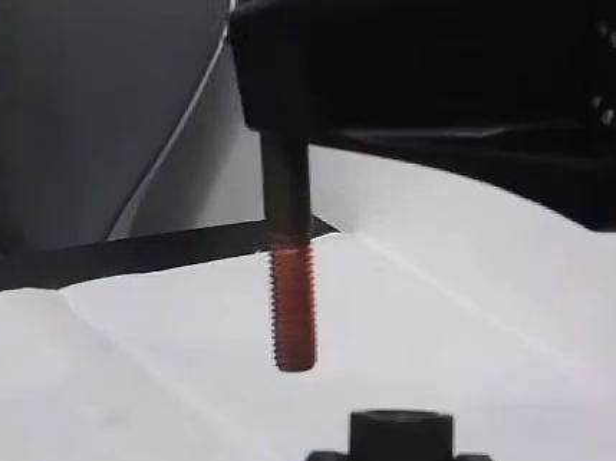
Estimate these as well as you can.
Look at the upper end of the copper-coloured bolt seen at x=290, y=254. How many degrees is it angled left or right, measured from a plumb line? left by 19°
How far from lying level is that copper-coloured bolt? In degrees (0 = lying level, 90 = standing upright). 64°
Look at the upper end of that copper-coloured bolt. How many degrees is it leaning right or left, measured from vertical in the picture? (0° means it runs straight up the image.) left by 3°
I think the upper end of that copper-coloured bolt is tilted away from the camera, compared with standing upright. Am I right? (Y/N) Y
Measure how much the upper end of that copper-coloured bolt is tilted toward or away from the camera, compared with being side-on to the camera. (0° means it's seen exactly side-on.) toward by 5°
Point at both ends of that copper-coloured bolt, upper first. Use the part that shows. x=284, y=134 and x=297, y=371
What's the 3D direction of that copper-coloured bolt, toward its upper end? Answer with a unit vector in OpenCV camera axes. (-0.04, -1.00, -0.04)
